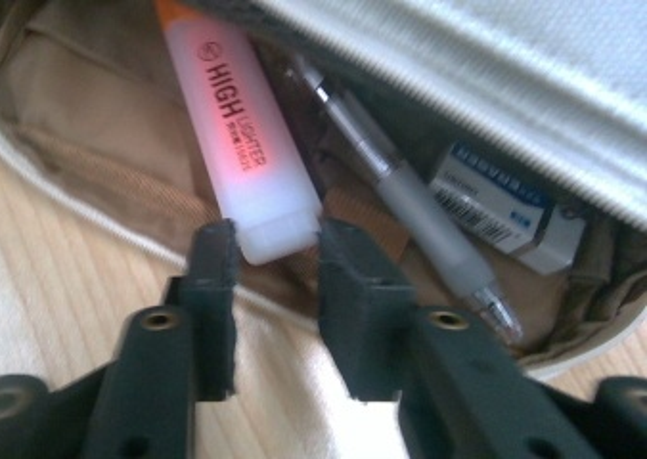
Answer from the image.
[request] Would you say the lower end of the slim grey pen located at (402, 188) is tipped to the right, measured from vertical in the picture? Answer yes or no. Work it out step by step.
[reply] Ends: lower (517, 340); upper (299, 53)
Result: Yes.
